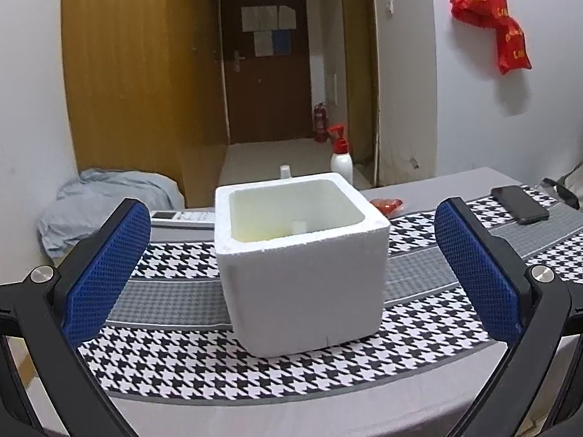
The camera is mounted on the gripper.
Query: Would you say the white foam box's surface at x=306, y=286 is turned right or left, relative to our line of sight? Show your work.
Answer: Normal (right, down, forward): (0.21, 0.43, -0.88)
Result: right
